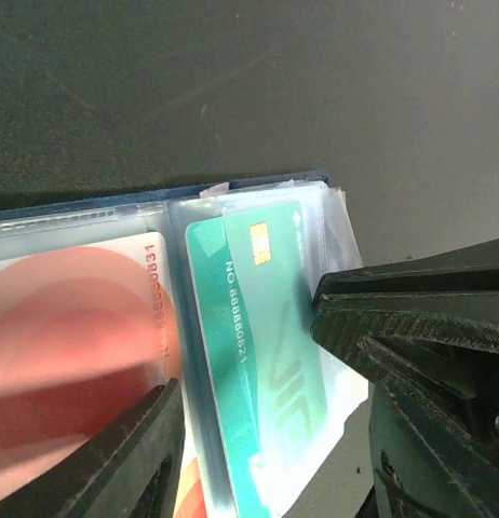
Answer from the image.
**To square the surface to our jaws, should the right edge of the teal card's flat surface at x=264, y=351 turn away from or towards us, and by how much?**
Turn it 53° towards us

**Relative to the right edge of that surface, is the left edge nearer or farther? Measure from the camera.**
Nearer

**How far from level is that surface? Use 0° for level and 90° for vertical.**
1°

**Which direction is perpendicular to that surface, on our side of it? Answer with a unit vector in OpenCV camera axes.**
x=0.75, y=-0.01, z=-0.66

